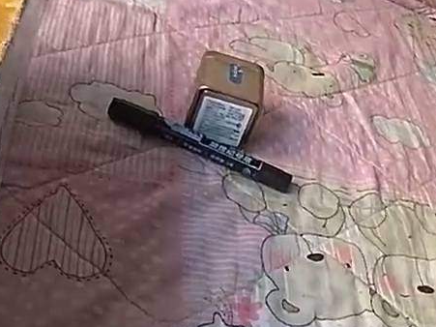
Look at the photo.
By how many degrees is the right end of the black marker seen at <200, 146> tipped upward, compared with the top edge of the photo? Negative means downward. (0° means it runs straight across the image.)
-23
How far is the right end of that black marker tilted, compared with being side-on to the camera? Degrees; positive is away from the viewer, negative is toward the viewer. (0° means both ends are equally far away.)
0
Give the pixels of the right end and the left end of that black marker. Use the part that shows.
<292, 186> and <108, 106>
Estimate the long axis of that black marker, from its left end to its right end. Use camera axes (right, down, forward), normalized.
[0.92, 0.40, 0.04]
